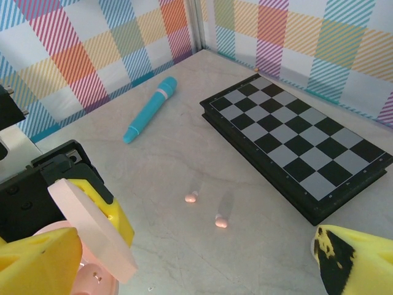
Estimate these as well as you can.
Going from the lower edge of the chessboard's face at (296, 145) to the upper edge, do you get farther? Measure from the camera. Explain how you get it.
Normal (right, down, forward): x=-0.16, y=-0.65, z=-0.75
Result: yes
